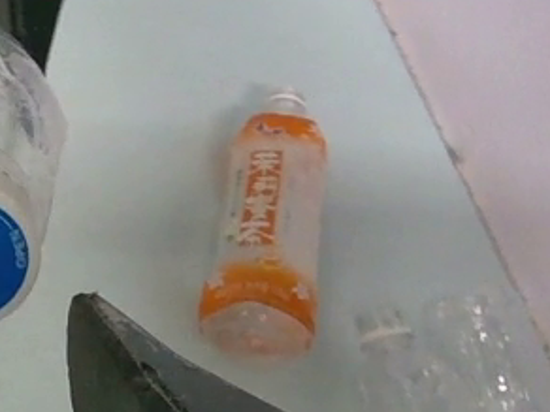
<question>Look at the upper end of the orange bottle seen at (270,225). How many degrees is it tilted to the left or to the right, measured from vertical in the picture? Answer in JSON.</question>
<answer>{"direction": "right", "degrees": 6}</answer>
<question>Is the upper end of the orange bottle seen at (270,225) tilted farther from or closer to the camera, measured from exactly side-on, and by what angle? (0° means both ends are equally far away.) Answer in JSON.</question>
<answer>{"direction": "farther", "degrees": 40}</answer>
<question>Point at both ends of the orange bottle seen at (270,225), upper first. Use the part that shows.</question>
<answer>(285,90) and (254,359)</answer>
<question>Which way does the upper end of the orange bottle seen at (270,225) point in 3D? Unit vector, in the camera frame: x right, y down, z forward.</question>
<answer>(0.08, -0.76, 0.65)</answer>
